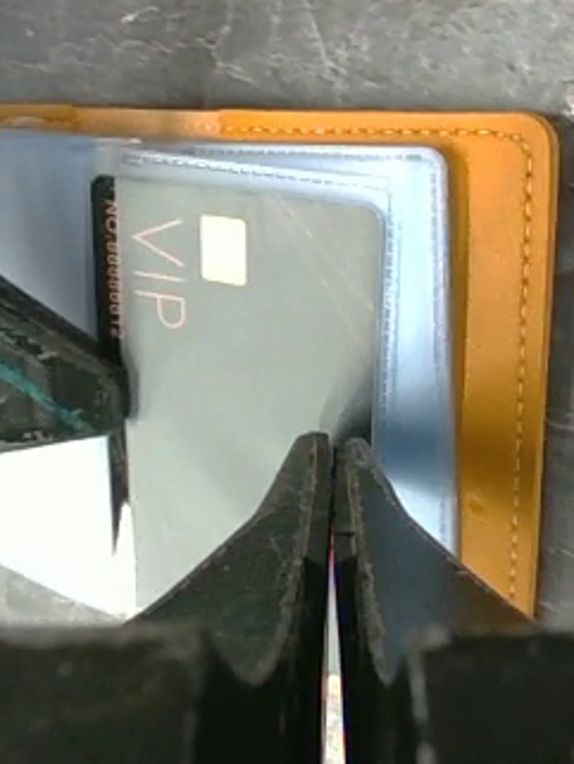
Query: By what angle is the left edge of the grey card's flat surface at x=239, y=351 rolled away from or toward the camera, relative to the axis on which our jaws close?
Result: 29 deg away.
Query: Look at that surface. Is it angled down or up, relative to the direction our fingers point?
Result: Up.
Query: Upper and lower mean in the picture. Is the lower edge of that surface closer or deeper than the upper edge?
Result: Deeper.
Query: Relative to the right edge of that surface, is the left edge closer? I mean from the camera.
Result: No.
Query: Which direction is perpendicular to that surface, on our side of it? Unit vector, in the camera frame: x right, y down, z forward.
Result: (-0.53, 0.25, -0.81)
